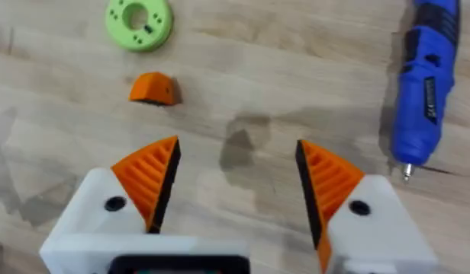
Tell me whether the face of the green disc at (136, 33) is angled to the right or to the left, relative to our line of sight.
to the left

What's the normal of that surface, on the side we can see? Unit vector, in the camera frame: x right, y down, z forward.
x=-0.13, y=0.01, z=-0.99

